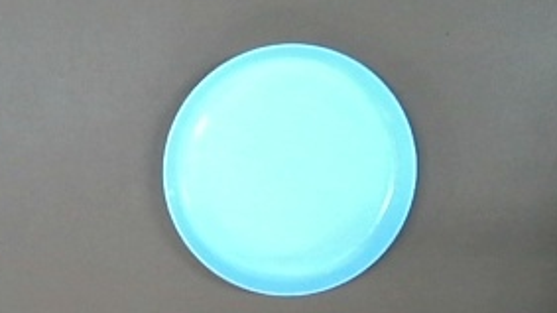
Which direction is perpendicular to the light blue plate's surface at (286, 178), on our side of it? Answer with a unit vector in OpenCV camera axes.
[0.04, 0.03, -1.00]
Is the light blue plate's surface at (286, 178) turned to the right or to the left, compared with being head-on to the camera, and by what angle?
to the right by 3 degrees
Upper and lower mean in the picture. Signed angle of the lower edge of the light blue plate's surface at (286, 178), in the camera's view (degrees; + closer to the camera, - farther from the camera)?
-3
